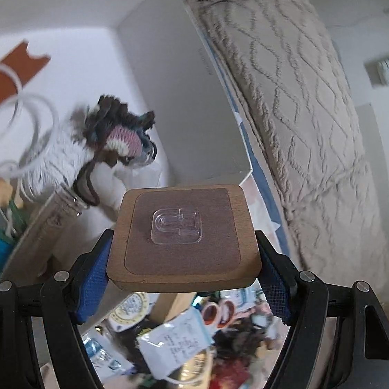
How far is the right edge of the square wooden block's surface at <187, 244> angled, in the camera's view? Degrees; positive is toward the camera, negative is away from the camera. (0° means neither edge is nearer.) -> 4
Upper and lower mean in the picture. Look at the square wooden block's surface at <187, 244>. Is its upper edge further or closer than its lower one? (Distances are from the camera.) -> Further.
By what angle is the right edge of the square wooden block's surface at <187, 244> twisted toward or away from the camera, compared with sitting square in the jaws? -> 5° toward the camera.
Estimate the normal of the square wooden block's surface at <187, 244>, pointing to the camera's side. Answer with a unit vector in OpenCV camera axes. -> (-0.04, -0.62, -0.78)
